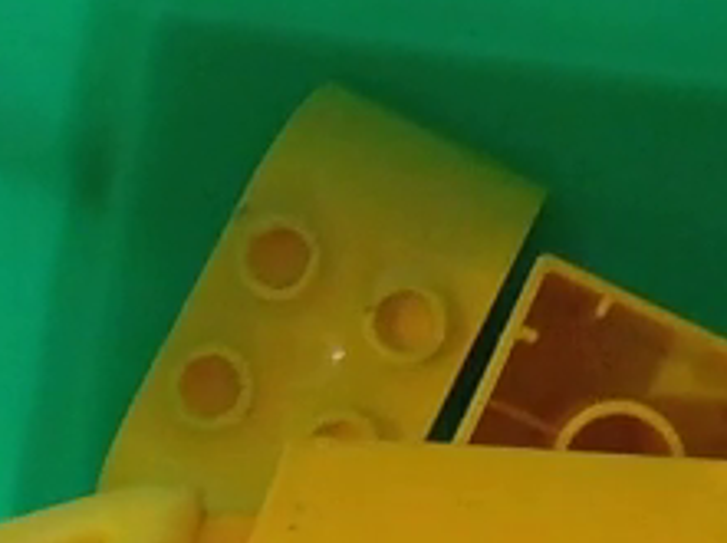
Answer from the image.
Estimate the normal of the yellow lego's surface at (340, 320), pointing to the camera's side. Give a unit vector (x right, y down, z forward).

[-0.12, -0.12, -0.99]

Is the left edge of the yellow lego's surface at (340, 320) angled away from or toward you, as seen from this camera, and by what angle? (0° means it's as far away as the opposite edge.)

Away by 8 deg.

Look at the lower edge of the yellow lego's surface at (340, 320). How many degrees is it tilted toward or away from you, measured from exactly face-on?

Toward by 5 deg.

